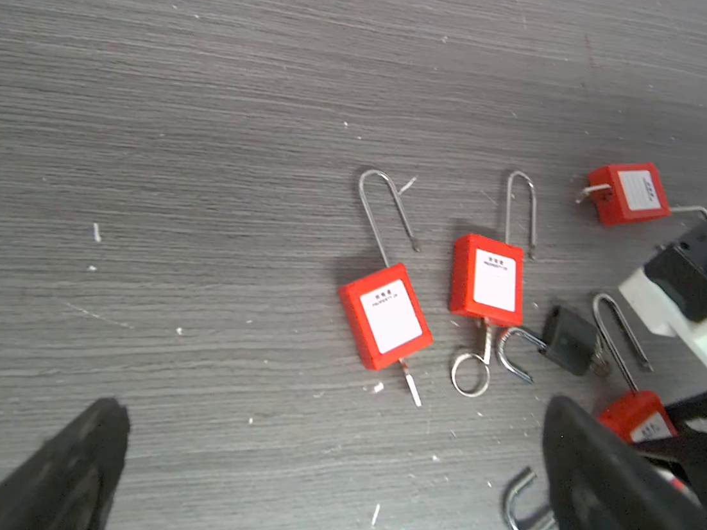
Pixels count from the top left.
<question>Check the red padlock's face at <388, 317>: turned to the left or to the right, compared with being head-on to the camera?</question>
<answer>Right.</answer>
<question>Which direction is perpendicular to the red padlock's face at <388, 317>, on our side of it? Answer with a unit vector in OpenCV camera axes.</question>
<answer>(0.28, -0.15, -0.95)</answer>
